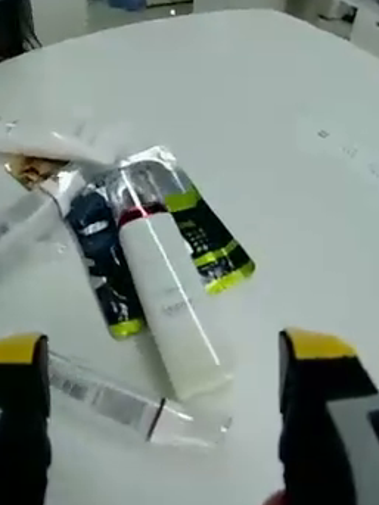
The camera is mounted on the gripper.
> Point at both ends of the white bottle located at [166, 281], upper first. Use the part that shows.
[126, 168] and [209, 391]
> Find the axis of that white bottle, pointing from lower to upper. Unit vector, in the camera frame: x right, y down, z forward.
x=-0.36, y=-0.83, z=0.43
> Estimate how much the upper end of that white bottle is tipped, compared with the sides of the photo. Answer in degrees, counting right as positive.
-20
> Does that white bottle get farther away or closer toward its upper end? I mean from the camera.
Farther away
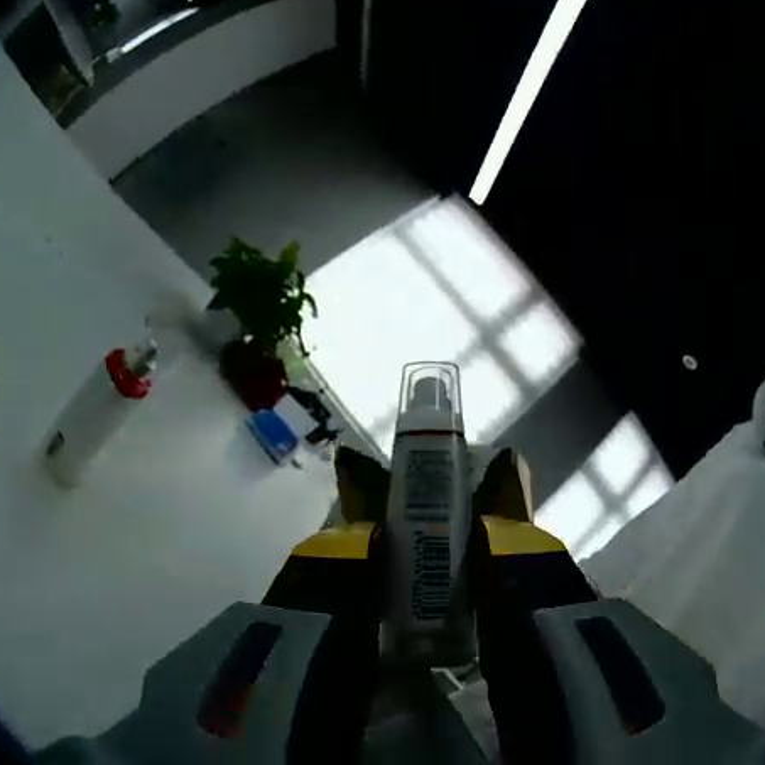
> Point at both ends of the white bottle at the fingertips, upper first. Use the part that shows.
[431, 363] and [424, 666]
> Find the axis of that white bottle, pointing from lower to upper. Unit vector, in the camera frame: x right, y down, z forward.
x=0.09, y=-0.80, z=0.60
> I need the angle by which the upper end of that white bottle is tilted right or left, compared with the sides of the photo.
Right by 1 deg
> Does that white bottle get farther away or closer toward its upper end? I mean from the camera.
Farther away
